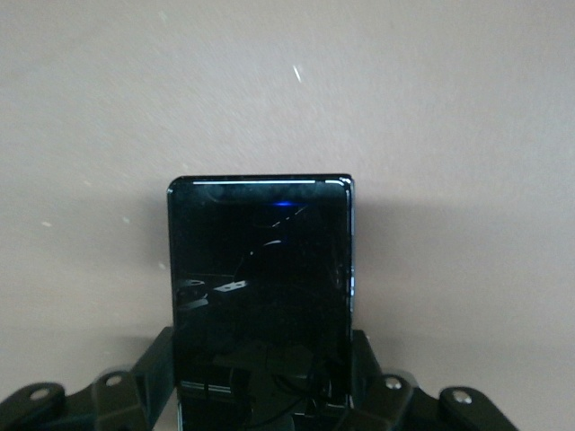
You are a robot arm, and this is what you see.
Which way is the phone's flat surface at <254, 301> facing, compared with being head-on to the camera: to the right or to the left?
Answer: To the left.
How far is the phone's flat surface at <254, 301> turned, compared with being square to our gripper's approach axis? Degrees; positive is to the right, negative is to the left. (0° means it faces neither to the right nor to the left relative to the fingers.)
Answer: -6
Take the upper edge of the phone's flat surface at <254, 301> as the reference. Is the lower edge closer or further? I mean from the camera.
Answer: Further.
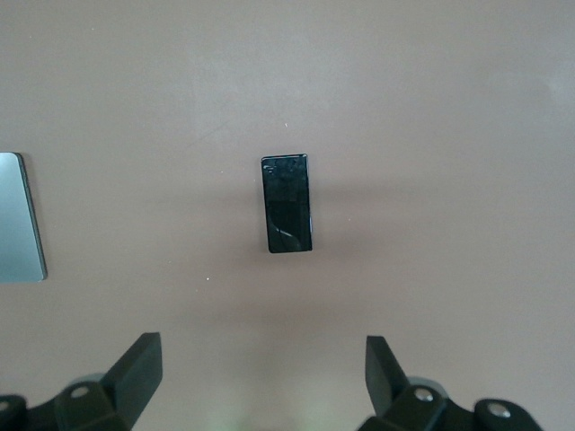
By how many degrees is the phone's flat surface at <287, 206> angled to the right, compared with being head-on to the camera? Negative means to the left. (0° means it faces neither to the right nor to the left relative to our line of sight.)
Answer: 1
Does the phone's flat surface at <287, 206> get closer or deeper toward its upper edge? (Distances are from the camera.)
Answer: Closer.
